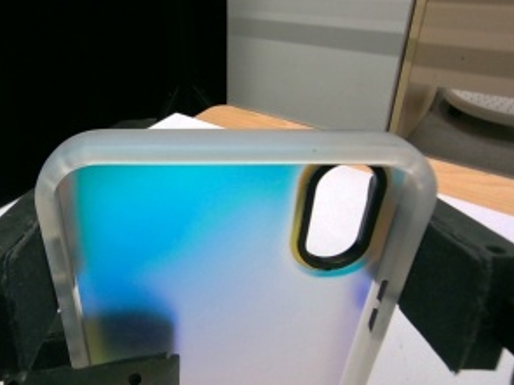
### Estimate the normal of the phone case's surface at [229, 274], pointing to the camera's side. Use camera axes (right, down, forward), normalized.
[0.21, 0.46, -0.86]

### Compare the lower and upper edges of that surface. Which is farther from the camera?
Lower

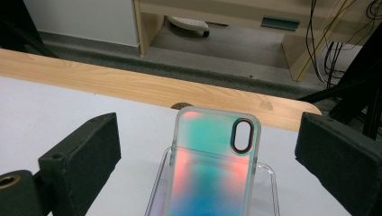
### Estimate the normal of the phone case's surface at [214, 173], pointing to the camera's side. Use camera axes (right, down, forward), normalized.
[0.00, -0.20, -0.98]

